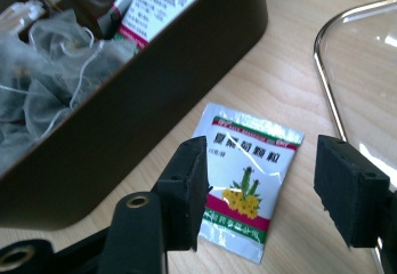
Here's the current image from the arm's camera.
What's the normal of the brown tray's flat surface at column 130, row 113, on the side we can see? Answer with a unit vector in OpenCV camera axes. [0.64, 0.55, -0.53]
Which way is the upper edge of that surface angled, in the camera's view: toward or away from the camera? Toward.
